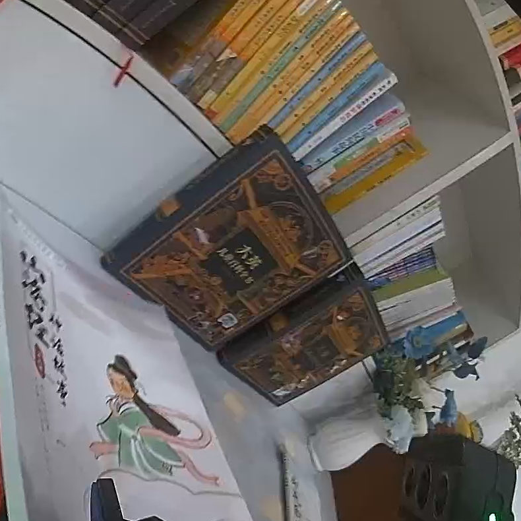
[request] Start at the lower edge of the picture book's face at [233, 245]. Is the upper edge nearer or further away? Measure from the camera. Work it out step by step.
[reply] Normal (right, down, forward): [0.31, 0.58, -0.75]
Result: nearer
